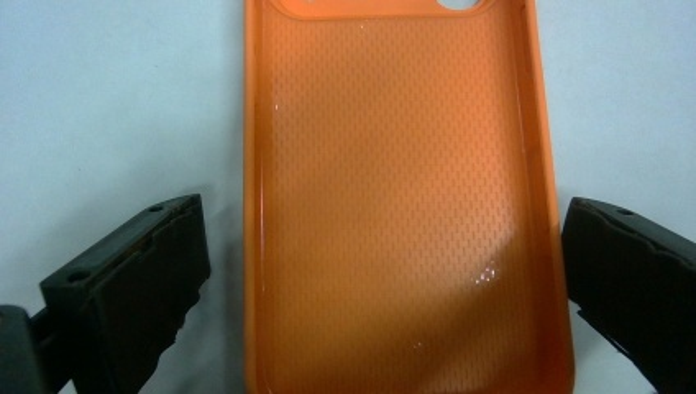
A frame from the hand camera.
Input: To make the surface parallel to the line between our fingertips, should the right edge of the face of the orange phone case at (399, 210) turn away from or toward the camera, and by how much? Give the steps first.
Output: Normal (right, down, forward): (0.00, -0.15, -0.99)
Line between the fingertips: (1.00, 0.00, 0.00)
Result: 0°
